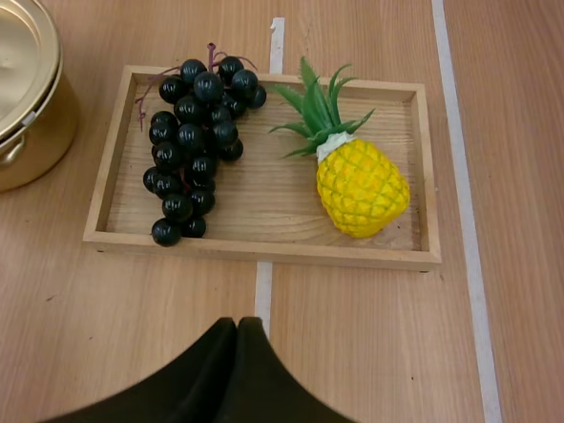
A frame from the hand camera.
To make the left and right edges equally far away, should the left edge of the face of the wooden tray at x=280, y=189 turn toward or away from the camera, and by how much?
Turn it away from the camera by 1 degree.
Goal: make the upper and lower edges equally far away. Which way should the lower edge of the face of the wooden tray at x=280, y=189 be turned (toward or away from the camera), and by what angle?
Turn it away from the camera by 24 degrees.
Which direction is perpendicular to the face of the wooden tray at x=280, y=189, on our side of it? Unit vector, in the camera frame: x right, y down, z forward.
[0.03, -0.36, -0.93]
